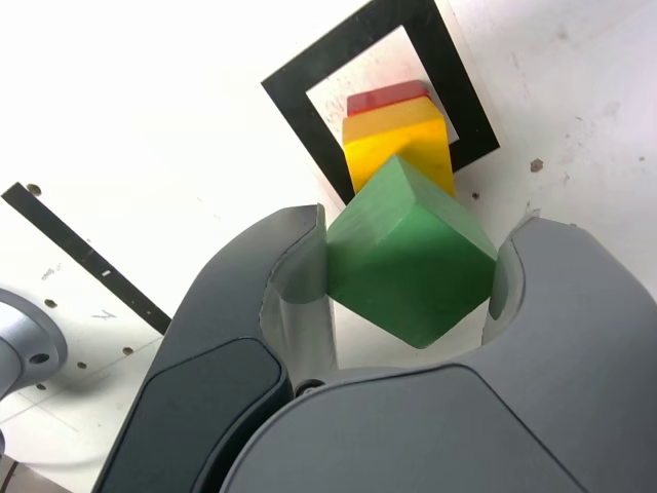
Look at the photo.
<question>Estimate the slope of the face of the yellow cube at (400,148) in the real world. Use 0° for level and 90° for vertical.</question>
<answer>3°.</answer>
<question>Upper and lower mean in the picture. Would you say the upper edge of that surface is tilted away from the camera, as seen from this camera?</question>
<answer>Nope.</answer>
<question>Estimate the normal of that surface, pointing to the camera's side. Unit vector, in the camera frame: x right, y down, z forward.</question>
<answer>(-0.09, 0.52, -0.85)</answer>
